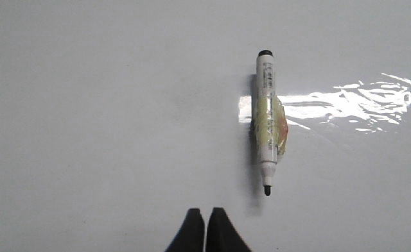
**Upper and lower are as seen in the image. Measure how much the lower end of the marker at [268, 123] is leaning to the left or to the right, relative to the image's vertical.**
2° to the right

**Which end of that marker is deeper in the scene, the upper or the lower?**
the upper end

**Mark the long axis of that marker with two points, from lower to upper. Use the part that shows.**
[271, 195] and [265, 50]

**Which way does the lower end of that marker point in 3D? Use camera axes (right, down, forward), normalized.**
[-0.03, 0.93, -0.38]

